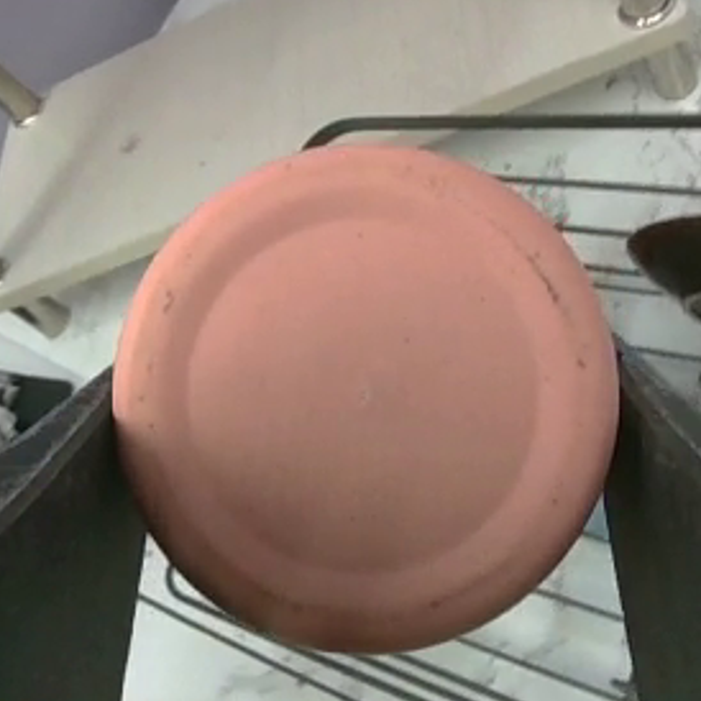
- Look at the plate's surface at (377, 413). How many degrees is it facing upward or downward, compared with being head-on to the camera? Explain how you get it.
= Normal (right, down, forward): [-0.10, 0.00, -1.00]
Result: 4 degrees downward
